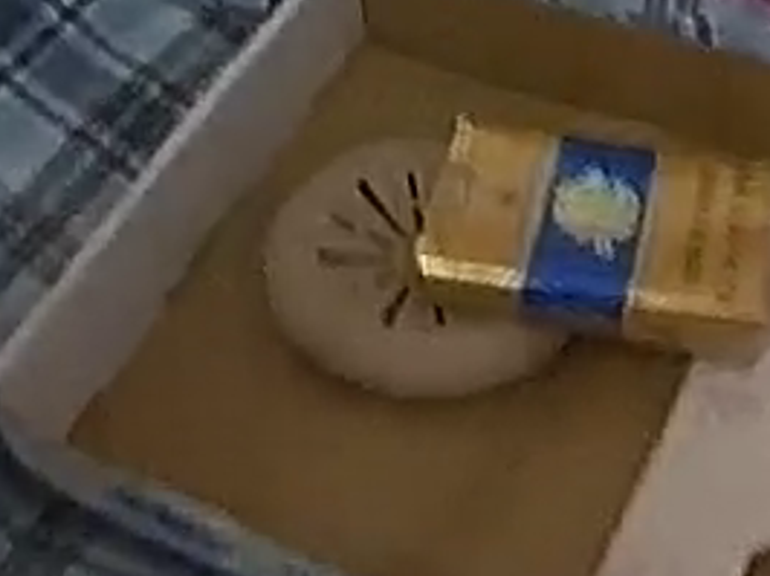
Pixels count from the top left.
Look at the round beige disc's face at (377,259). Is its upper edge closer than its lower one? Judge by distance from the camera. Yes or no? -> No.
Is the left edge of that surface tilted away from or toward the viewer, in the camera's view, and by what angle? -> Away from the viewer by 4 degrees.
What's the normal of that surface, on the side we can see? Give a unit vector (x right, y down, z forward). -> x=-0.05, y=-0.60, z=-0.80
